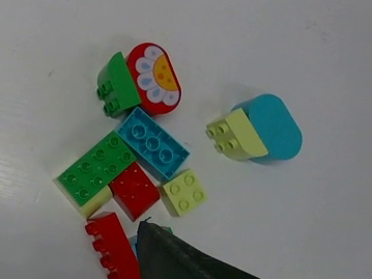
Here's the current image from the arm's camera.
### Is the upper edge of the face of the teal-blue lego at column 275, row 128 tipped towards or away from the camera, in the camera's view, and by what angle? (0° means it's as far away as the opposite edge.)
Away by 12 deg.

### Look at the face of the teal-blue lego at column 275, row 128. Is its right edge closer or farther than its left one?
Farther.

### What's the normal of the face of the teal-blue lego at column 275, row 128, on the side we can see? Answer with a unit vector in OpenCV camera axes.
x=0.45, y=-0.15, z=-0.88

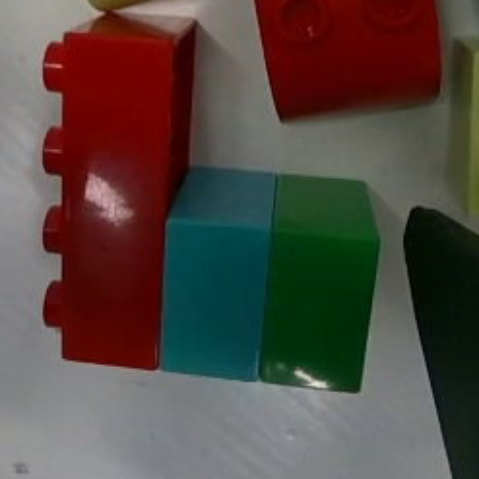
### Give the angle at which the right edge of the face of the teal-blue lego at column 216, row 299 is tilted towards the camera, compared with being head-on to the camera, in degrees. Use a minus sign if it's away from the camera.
6

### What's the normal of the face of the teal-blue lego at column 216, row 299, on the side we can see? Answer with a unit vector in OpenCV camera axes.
x=-0.06, y=0.39, z=-0.92

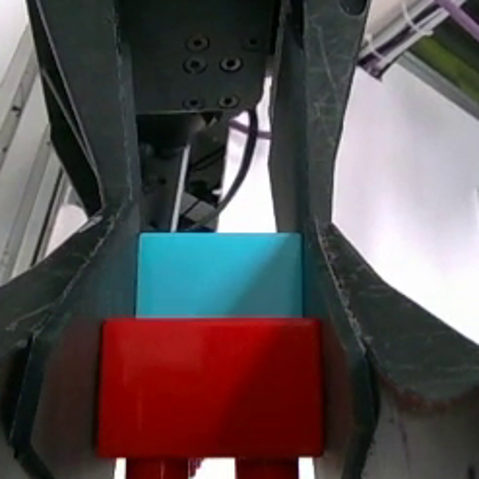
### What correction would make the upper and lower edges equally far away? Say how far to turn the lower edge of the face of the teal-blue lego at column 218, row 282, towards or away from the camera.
Turn it away from the camera by 14 deg.

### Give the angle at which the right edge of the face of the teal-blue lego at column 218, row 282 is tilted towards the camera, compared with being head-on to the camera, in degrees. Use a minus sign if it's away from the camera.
3

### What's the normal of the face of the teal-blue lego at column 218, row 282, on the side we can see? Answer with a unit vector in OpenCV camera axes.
x=-0.02, y=-0.30, z=-0.95

